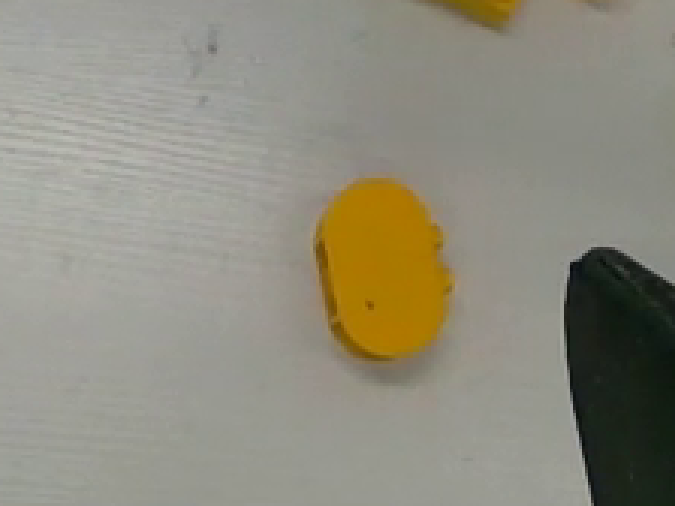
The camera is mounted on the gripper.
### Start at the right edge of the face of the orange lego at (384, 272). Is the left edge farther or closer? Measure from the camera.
Closer

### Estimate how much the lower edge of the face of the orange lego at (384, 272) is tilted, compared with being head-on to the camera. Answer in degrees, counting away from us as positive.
-7

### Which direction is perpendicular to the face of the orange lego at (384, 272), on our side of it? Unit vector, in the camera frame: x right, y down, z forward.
[0.13, -0.14, -0.98]

